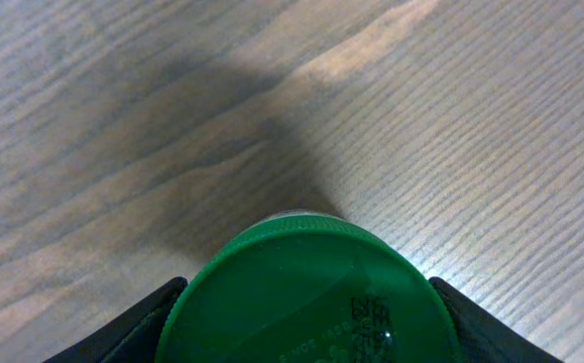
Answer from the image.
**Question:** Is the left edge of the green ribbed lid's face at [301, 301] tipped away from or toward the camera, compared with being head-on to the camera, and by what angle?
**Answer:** 3° toward the camera

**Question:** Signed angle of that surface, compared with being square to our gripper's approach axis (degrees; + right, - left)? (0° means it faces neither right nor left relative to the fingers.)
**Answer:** 3

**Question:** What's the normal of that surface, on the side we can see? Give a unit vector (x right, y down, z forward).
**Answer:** x=0.02, y=0.06, z=-1.00

